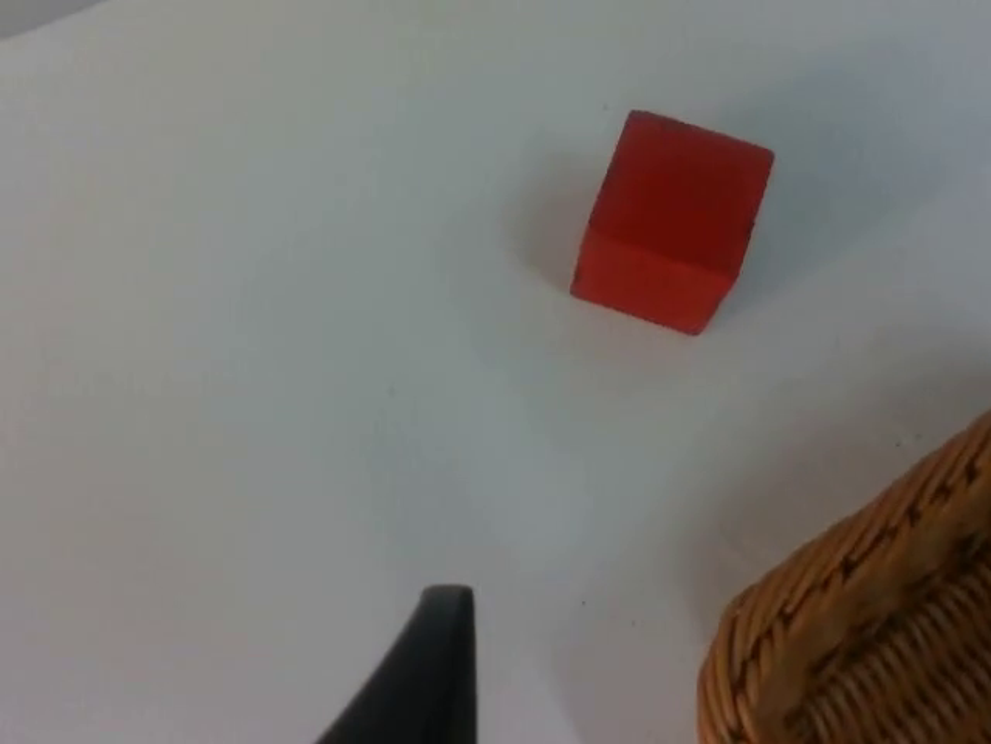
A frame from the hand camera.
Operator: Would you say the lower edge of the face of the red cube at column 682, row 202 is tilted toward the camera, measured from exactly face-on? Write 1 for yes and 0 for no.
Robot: 1
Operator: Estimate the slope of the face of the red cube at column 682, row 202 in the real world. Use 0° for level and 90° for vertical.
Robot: 0°
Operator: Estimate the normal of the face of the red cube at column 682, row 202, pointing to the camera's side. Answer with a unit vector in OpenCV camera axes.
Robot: [0.04, -0.34, -0.94]
